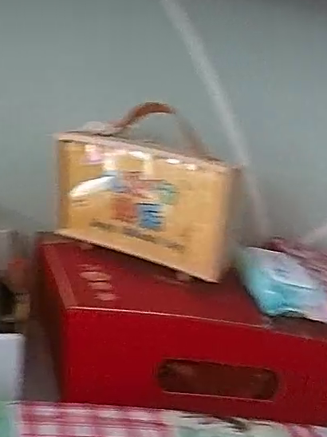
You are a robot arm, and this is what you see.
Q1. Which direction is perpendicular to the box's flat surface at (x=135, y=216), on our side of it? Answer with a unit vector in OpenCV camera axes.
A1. x=-0.33, y=0.16, z=-0.93

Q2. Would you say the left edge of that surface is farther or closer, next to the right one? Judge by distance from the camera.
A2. Farther.

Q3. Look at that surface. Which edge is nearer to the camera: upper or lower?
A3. Upper.

